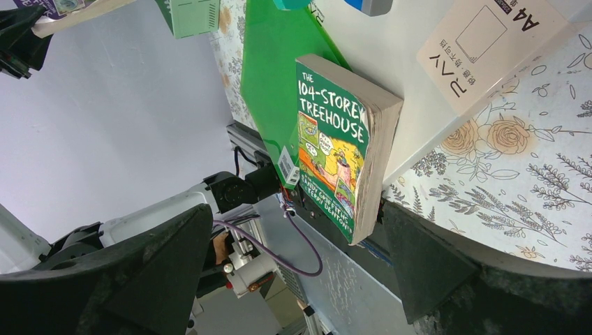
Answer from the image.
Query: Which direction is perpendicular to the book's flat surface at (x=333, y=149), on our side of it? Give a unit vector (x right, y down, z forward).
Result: [-0.85, 0.38, -0.37]
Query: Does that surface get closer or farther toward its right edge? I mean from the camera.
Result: Closer
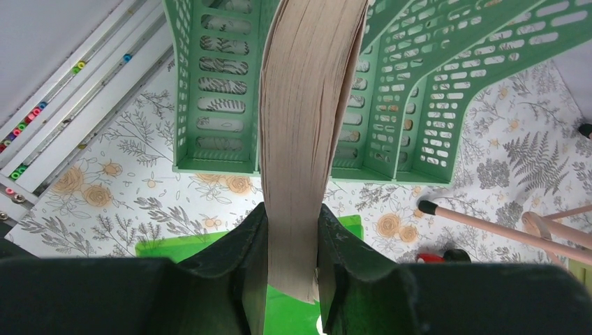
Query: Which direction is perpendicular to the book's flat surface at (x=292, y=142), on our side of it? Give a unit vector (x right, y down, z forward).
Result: [-0.04, 0.34, -0.94]
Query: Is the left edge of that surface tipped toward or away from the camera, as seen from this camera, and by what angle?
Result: Away from the camera by 3°
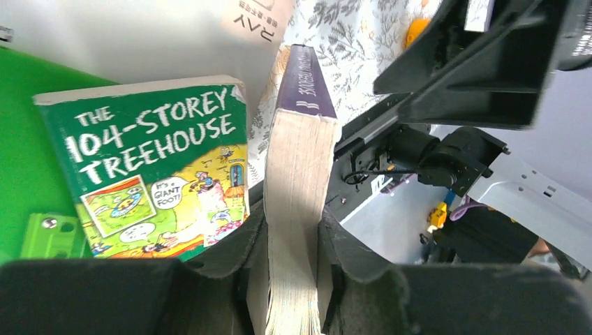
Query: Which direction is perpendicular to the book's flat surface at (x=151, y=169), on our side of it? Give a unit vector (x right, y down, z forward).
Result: [0.61, 0.38, -0.70]
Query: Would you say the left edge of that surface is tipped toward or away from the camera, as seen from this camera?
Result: Toward the camera
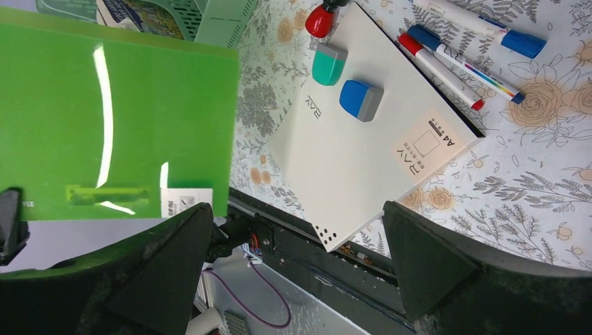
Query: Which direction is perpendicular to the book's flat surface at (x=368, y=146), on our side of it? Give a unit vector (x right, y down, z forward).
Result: [-0.77, 0.16, -0.62]
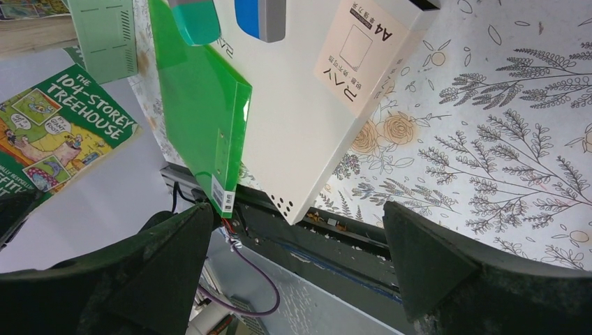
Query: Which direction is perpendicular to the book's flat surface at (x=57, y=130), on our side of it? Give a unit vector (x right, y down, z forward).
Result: [0.45, -0.15, -0.88]
